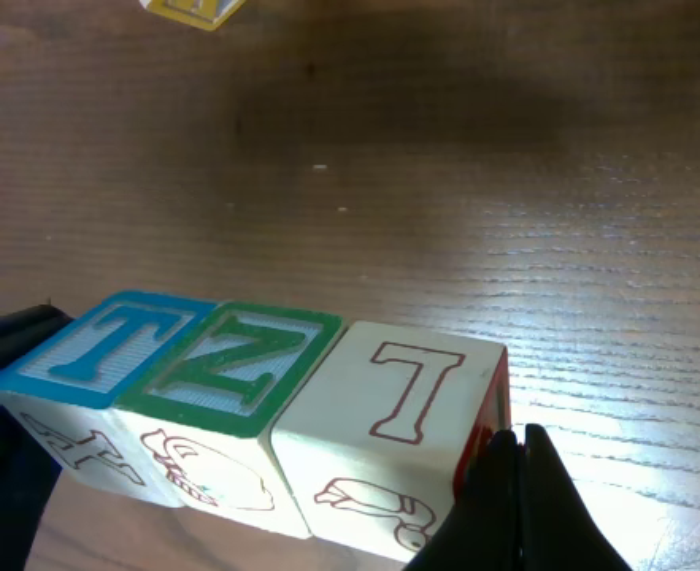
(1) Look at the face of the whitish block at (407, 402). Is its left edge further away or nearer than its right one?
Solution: further away
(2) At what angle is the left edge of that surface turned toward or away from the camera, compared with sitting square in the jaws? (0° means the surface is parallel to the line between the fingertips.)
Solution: 1 degree toward
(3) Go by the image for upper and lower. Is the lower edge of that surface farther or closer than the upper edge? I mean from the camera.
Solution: closer
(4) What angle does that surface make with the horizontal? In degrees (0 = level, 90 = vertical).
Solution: 65 degrees
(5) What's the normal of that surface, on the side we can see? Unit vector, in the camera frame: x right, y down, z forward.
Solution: (-0.16, -0.79, -0.60)
